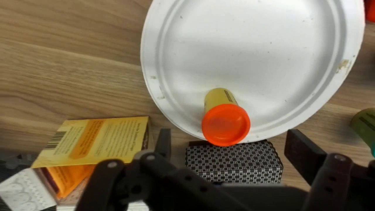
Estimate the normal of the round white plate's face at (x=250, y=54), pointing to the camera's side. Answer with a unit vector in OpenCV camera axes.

(-0.01, 0.54, -0.84)

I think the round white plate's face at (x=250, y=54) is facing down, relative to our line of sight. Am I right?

Yes

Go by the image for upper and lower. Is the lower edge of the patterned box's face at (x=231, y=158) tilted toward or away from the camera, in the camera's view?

Toward the camera

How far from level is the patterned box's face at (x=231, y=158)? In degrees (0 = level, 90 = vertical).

90°

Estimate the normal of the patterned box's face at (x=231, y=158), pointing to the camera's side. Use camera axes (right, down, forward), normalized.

(-0.09, -0.84, -0.54)

